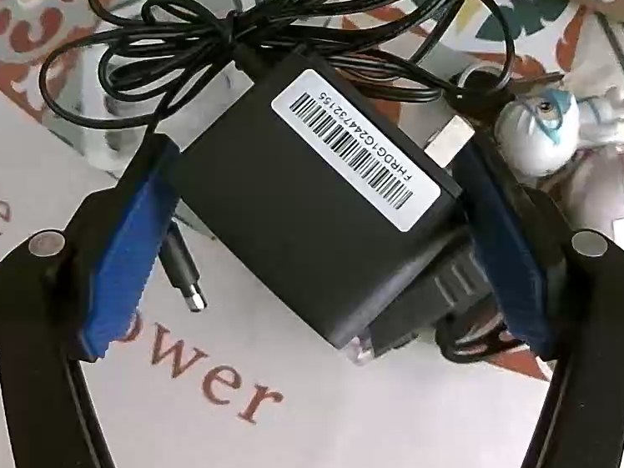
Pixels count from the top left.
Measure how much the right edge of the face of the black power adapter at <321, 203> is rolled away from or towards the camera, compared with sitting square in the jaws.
0°
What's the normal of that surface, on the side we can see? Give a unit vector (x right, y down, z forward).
[0.00, 0.03, -1.00]
